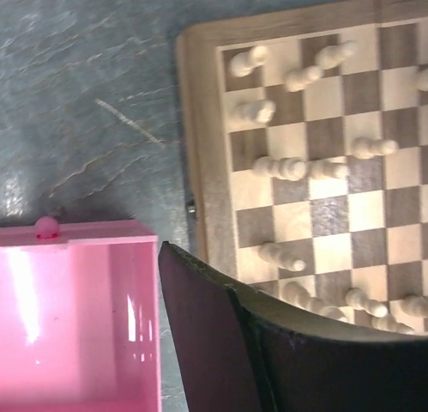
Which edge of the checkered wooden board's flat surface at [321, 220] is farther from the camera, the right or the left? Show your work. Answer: Normal (right, down, forward): [0.36, 0.12, -0.93]
Result: right
